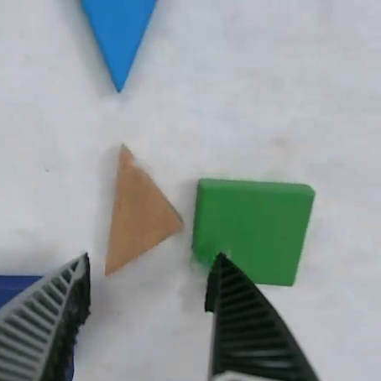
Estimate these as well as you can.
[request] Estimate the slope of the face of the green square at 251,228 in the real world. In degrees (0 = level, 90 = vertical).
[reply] 1 degree
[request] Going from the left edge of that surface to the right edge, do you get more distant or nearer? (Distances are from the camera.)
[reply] More distant
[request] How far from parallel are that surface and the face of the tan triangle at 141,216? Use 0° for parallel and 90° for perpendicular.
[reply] 3 degrees
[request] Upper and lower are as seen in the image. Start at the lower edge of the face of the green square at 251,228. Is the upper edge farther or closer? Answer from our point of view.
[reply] Closer
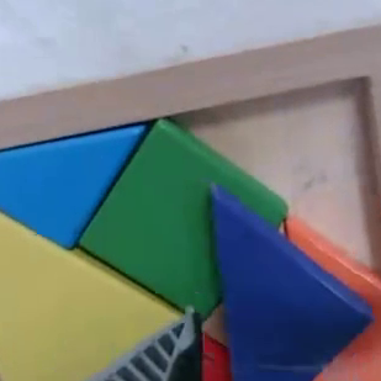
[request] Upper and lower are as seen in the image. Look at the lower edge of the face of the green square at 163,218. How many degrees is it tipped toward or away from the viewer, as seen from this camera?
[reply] 16 degrees away
